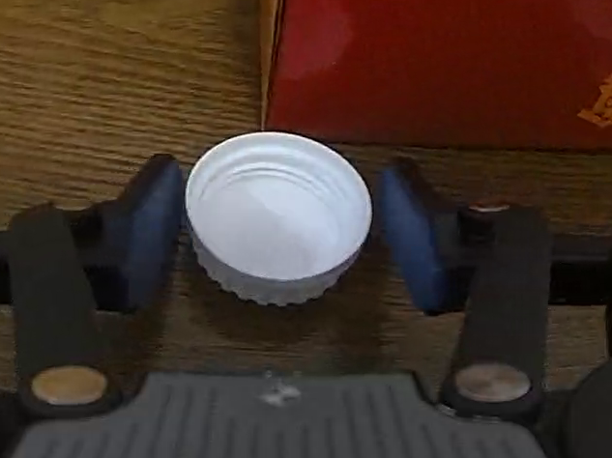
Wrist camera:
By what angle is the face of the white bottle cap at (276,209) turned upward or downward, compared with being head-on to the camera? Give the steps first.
Normal (right, down, forward): x=0.06, y=-0.37, z=-0.93
Result: 24 degrees up.
